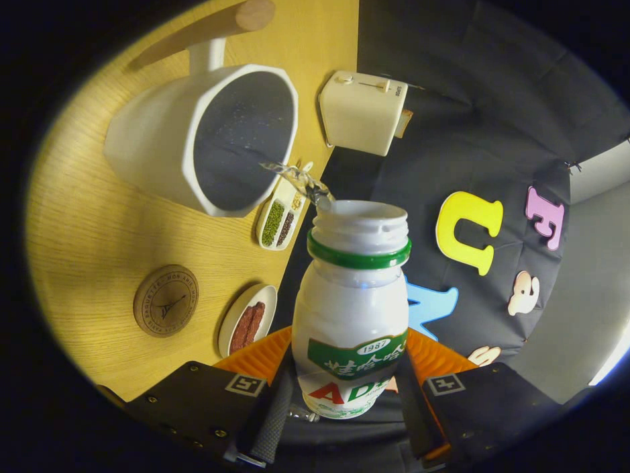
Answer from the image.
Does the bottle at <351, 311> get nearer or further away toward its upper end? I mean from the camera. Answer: nearer
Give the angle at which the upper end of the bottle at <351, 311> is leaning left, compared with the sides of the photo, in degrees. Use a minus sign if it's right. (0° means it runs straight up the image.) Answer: -6
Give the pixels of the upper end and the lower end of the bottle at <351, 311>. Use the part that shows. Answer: <361, 200> and <338, 419>
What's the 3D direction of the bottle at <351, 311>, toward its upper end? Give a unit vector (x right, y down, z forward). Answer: (0.06, -0.99, -0.10)
